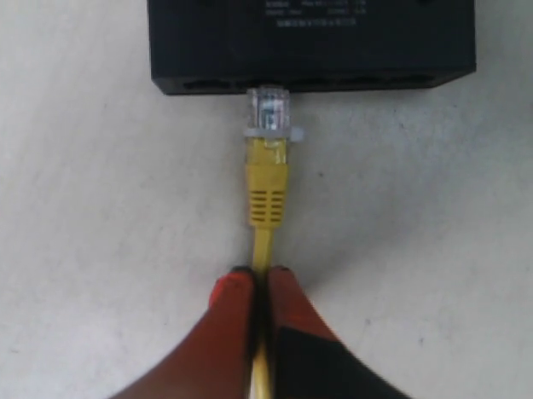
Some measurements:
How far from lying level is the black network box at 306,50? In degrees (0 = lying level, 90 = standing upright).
3°.

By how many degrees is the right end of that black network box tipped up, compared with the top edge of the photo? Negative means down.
0

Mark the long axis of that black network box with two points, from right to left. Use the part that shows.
478,48 and 149,50

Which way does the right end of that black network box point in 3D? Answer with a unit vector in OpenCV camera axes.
x=1.00, y=-0.02, z=0.05

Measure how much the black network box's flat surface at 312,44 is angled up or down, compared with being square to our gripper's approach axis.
18° up.

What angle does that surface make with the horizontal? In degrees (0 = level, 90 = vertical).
3°.

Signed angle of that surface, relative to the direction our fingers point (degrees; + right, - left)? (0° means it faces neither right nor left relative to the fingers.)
2

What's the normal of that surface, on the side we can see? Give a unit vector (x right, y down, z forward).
x=0.05, y=0.08, z=-1.00

